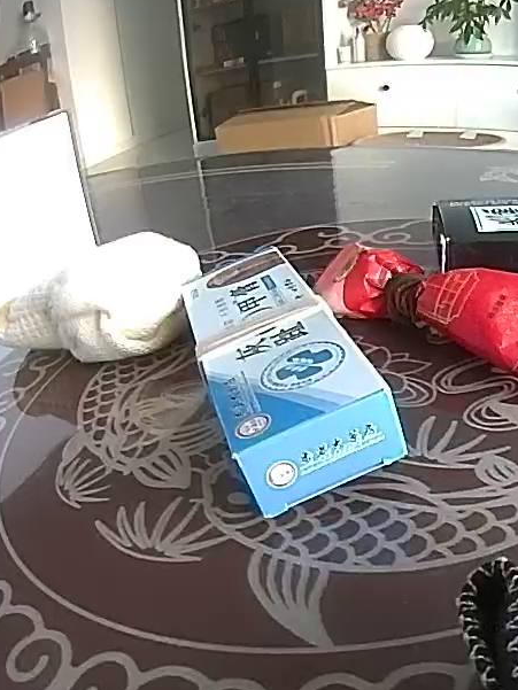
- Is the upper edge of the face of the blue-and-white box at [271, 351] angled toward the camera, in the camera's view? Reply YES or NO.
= NO
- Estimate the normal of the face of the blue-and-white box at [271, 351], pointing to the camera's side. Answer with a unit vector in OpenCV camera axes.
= [-0.30, -0.85, -0.44]
